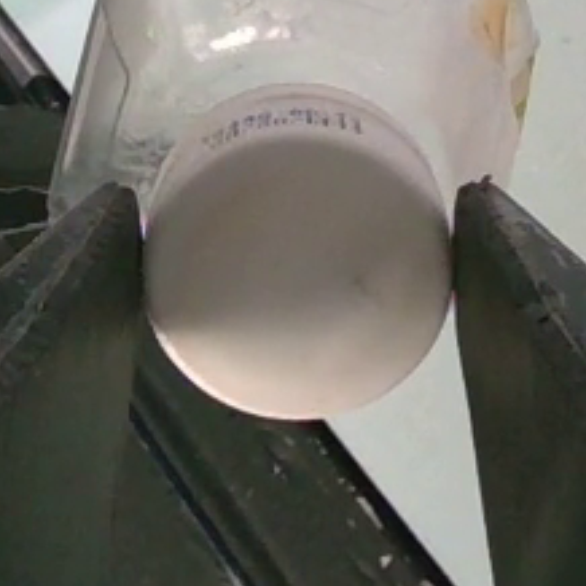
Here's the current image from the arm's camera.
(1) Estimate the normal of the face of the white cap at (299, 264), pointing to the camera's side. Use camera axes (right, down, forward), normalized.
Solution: (0.00, 0.50, -0.86)
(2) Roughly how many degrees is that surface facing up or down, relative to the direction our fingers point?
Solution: 31 degrees up
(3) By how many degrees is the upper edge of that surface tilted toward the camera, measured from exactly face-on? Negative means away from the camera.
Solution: 29
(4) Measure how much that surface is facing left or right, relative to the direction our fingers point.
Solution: 1 degree right
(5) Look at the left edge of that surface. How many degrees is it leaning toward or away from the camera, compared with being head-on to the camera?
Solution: 0 degrees
